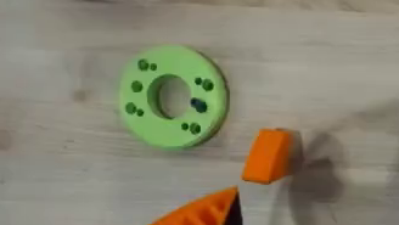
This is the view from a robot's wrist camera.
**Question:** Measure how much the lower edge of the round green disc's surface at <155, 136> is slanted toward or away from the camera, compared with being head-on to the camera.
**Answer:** 1° toward the camera

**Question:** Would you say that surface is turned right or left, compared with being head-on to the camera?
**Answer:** left

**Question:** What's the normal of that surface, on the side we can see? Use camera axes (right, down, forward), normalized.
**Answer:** [-0.30, -0.07, -0.95]

